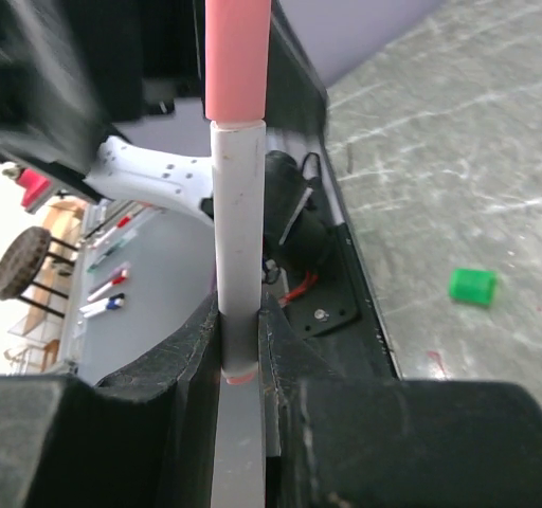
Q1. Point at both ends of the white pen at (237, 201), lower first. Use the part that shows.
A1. (241, 383) and (234, 0)

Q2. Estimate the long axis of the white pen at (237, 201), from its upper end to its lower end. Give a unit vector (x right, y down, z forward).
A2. (-0.03, 0.80, 0.60)

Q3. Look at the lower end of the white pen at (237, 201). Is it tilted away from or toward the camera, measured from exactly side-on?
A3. Away from the camera.

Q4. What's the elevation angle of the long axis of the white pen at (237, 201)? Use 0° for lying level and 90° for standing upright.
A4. 47 degrees.

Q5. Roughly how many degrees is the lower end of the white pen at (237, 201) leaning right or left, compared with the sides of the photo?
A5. Right by 1 degree.

